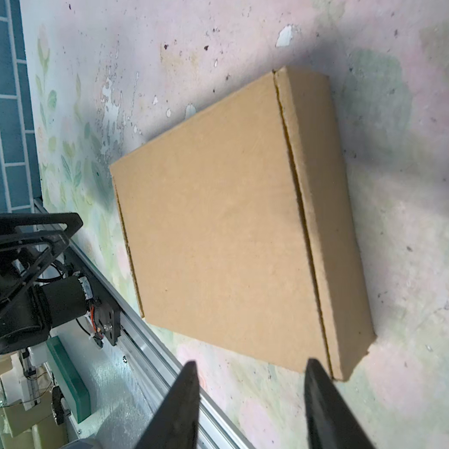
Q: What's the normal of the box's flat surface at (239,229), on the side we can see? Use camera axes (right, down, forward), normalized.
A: x=-0.72, y=0.23, z=-0.66
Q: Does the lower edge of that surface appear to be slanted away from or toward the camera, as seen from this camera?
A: away from the camera
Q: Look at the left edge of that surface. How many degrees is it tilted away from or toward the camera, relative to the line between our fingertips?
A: away from the camera by 42°
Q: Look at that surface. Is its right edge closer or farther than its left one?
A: closer
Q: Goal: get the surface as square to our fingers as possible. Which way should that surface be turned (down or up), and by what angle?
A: turn it down by 12°
